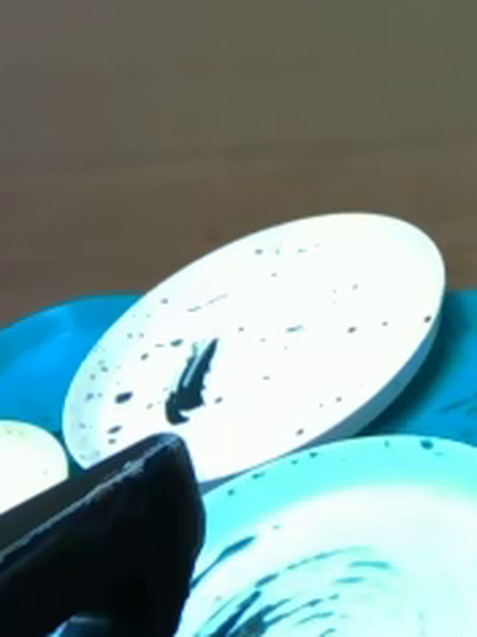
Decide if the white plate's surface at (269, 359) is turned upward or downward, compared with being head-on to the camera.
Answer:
upward
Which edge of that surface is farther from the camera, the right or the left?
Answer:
the left edge
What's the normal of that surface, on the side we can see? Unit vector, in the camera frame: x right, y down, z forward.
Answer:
[-0.43, -0.73, -0.54]
